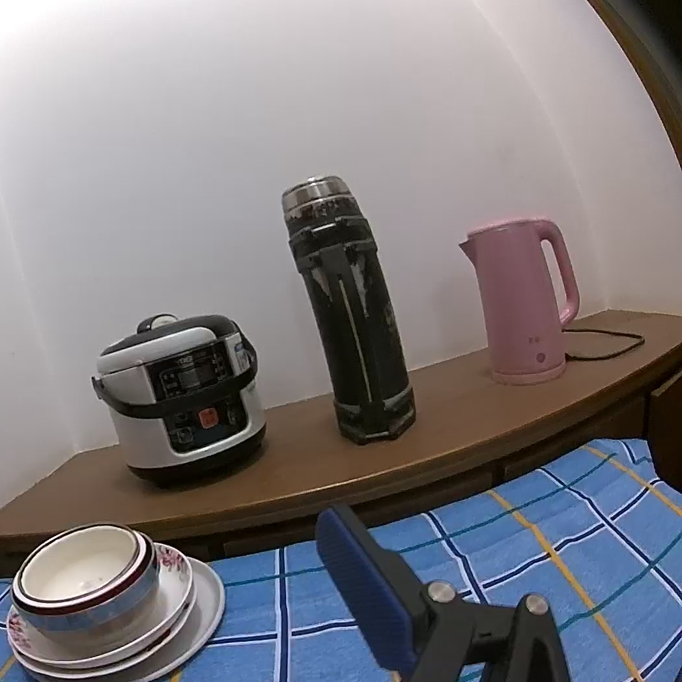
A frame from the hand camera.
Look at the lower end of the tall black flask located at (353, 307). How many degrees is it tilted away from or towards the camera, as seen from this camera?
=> Away by 1°
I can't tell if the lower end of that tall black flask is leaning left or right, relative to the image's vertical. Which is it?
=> Right
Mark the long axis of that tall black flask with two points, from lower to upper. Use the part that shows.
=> (378, 442) and (311, 177)
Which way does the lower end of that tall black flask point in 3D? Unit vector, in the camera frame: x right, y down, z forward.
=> x=0.22, y=0.97, z=0.09
